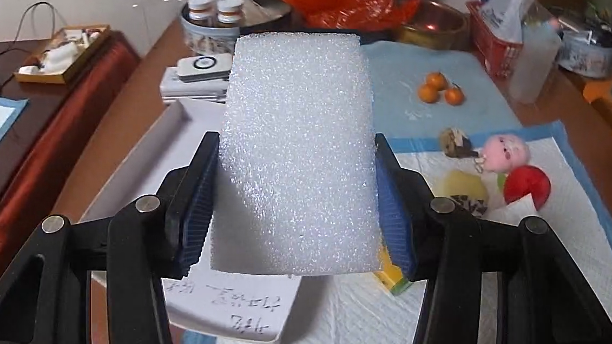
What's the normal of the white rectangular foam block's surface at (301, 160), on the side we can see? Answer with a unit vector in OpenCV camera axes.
(0.04, -0.30, -0.95)
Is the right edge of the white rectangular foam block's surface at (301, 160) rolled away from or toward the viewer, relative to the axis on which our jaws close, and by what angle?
1° toward
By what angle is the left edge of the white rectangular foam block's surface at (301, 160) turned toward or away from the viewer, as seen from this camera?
1° toward
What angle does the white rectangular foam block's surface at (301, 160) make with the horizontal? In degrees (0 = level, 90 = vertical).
22°
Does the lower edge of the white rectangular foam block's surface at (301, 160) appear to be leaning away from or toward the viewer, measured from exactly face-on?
toward
